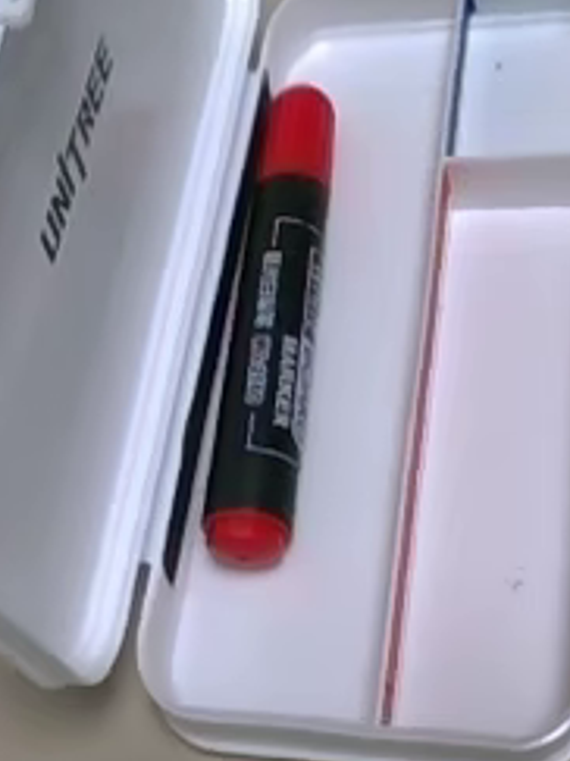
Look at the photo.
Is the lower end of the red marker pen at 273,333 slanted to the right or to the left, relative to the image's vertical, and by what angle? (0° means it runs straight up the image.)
left by 7 deg
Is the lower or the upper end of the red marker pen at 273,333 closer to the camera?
lower
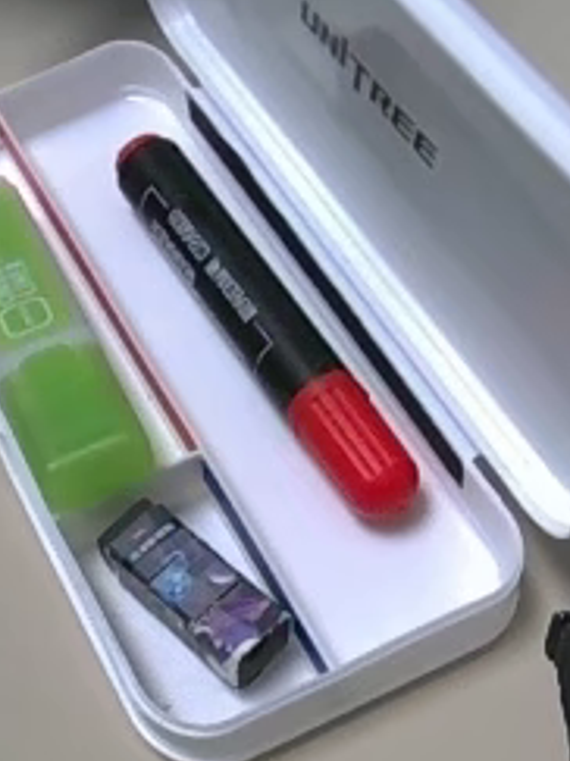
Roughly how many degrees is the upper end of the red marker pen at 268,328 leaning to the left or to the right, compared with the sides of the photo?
left by 36 deg
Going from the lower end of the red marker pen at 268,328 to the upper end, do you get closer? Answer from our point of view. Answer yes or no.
no
